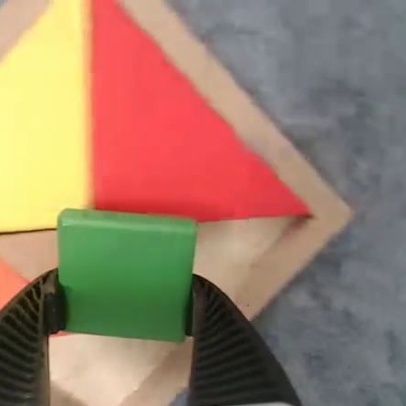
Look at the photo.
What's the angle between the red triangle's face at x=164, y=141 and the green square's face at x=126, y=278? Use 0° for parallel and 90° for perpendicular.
11°
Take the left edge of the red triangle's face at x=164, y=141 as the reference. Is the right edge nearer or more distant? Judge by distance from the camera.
more distant
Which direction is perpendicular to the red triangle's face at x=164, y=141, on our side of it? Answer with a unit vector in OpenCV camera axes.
x=0.28, y=0.18, z=-0.94
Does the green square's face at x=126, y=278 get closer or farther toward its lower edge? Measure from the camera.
farther
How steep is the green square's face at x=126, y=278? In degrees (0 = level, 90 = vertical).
14°
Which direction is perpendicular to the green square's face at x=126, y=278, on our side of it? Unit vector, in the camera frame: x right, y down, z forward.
x=0.11, y=0.29, z=-0.95
